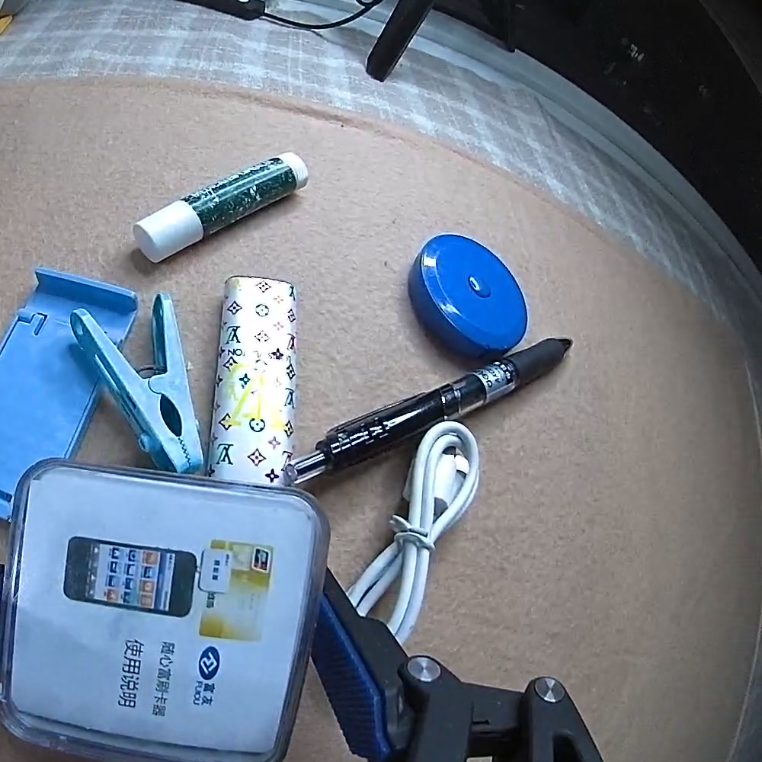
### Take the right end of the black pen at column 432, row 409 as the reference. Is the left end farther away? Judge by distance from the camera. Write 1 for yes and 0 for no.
0

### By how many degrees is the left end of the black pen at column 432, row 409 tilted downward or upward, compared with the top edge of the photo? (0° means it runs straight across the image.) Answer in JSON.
{"direction": "down", "degrees": 24}

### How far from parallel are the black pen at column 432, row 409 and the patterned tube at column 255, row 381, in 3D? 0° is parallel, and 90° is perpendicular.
66°

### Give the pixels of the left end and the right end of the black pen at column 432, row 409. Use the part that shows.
column 287, row 471 and column 572, row 344

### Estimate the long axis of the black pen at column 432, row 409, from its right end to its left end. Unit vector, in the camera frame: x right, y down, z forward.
[-0.78, 0.29, -0.56]

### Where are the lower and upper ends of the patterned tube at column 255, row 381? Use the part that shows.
column 253, row 485 and column 253, row 276

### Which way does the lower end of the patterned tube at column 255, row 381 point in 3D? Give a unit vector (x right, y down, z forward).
[0.08, 0.93, -0.36]

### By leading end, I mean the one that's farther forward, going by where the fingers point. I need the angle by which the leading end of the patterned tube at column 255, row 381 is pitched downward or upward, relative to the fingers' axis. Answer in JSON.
{"direction": "up", "degrees": 62}

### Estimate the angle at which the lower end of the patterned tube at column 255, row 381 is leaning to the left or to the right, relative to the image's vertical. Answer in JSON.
{"direction": "none", "degrees": 0}

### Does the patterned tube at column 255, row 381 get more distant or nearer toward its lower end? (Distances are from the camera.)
Nearer

